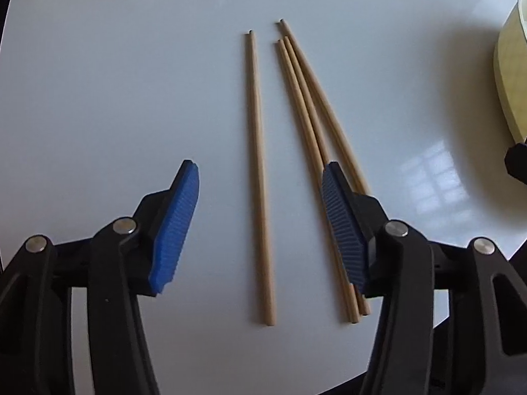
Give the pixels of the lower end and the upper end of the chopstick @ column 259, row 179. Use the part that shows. column 268, row 326 and column 251, row 31
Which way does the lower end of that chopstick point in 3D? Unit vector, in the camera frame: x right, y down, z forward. x=0.06, y=0.99, z=-0.15
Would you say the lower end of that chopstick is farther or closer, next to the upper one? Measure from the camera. closer
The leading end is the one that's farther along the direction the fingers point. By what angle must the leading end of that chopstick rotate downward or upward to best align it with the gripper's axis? turn it downward by 46 deg
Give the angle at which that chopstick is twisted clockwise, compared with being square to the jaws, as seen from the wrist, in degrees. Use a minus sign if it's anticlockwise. -4
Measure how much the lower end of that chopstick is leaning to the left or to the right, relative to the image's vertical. to the right by 3 deg
